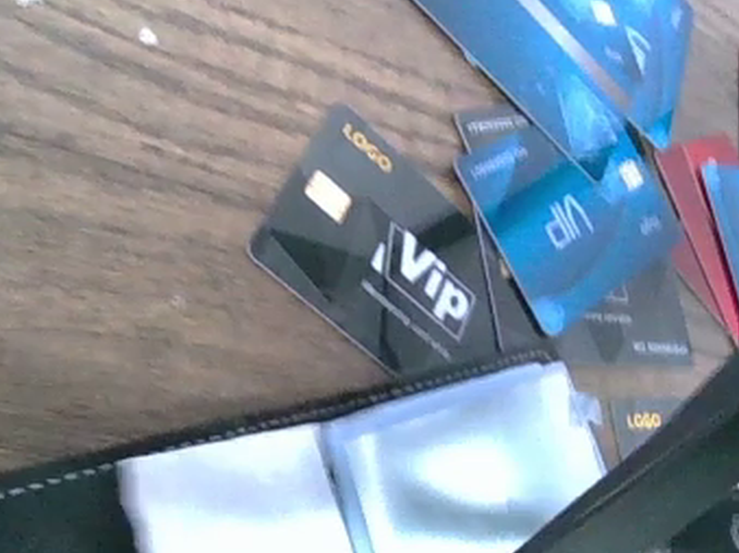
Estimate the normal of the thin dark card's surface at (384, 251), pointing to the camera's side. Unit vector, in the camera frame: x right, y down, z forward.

x=0.59, y=-0.33, z=-0.74

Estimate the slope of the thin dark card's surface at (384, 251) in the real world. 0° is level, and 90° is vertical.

0 degrees

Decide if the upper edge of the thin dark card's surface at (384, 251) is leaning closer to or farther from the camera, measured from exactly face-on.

farther

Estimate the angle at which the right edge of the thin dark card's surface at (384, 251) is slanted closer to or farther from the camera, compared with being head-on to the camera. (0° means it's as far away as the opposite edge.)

40 degrees farther

